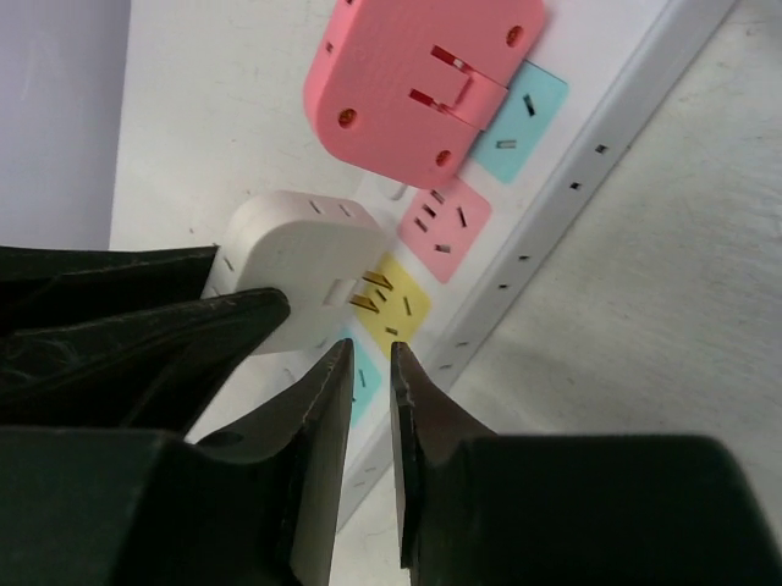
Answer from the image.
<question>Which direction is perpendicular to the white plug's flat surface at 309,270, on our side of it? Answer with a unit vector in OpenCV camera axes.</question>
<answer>x=0.56, y=0.66, z=-0.51</answer>
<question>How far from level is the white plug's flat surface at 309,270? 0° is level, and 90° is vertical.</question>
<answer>88 degrees</answer>
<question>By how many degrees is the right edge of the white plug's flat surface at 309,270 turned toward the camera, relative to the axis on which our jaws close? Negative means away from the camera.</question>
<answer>-34</answer>
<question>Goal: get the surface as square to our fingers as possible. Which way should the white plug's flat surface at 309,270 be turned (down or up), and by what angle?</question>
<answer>turn it up by 2 degrees</answer>
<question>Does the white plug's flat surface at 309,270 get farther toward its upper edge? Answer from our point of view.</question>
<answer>no</answer>
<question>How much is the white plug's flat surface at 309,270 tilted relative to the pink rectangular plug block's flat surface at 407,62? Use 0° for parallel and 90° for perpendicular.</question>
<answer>12 degrees</answer>
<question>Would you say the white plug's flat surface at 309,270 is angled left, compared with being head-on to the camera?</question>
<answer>no</answer>
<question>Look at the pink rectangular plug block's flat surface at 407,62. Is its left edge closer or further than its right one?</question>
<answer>closer</answer>
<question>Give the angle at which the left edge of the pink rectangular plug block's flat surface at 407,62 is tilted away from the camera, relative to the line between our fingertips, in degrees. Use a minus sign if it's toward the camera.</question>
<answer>-25</answer>
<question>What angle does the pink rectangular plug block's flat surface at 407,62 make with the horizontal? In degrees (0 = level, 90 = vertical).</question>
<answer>80 degrees</answer>
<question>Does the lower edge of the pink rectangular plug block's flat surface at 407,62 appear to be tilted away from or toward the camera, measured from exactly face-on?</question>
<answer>away from the camera</answer>
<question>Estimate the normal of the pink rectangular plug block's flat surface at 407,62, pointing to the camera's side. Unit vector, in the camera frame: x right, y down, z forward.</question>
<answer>x=0.42, y=0.62, z=-0.67</answer>
